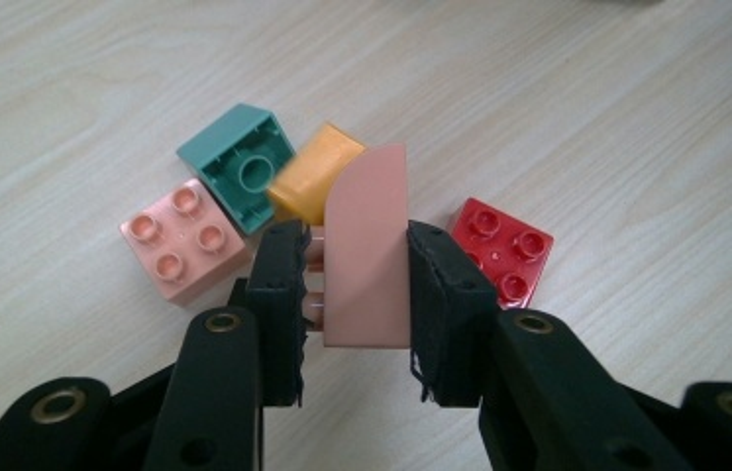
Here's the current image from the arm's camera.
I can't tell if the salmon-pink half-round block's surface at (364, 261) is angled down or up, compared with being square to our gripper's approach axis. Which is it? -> up
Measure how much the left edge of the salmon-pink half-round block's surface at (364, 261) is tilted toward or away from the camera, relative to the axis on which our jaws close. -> 0°
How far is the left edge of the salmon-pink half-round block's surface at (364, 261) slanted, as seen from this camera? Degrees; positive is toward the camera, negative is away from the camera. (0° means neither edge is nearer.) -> 6
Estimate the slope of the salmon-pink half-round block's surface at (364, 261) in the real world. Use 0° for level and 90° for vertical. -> 3°
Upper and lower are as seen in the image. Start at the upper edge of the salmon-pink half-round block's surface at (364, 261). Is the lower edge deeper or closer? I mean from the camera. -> closer
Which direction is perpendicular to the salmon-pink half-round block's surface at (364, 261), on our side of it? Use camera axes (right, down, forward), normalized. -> x=0.11, y=-0.21, z=-0.97
